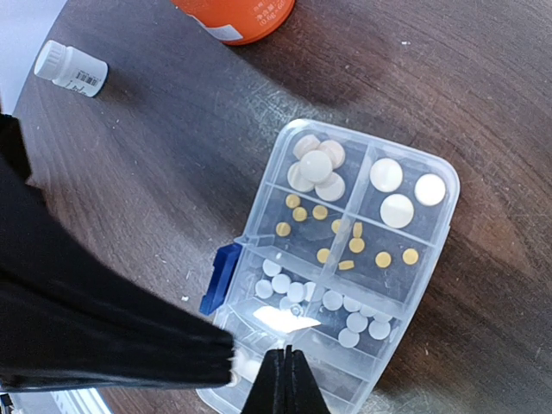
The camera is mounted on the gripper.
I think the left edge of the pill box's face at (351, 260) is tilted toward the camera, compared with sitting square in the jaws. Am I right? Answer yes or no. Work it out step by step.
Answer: Normal (right, down, forward): x=-0.42, y=-0.09, z=-0.90
Line between the fingertips: x=1.00, y=-0.02, z=-0.03
Result: no
